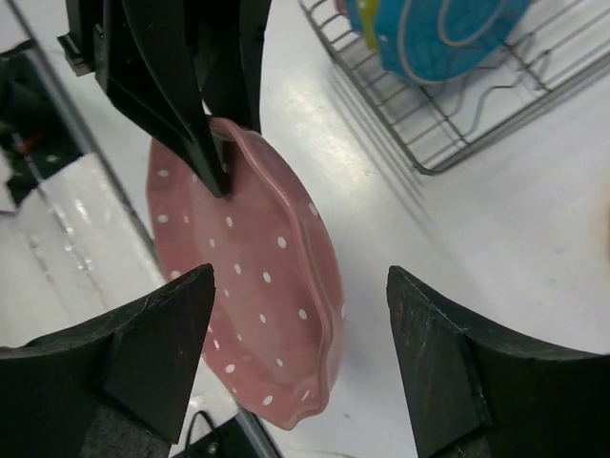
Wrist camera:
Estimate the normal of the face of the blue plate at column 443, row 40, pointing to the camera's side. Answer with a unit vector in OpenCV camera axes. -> x=0.41, y=0.75, z=-0.51
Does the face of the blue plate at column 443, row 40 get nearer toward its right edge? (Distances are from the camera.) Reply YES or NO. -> NO
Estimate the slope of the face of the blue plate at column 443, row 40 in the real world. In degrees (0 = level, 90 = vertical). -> 69 degrees
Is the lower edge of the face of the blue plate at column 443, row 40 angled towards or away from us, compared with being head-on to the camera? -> away
